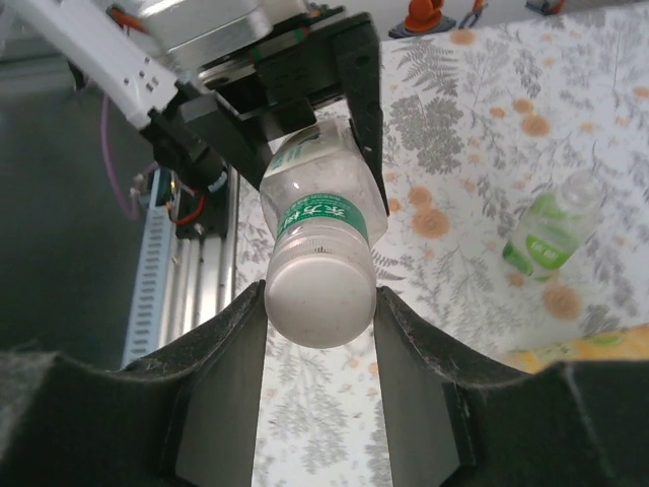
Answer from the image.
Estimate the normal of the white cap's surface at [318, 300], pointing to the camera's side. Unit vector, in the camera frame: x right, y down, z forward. (0.01, 0.39, -0.92)
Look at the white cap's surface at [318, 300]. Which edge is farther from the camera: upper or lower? Lower
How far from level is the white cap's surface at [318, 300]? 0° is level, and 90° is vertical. 51°
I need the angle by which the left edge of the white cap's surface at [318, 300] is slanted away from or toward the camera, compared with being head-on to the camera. 0°
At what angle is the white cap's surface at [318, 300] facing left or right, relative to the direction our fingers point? 1° right
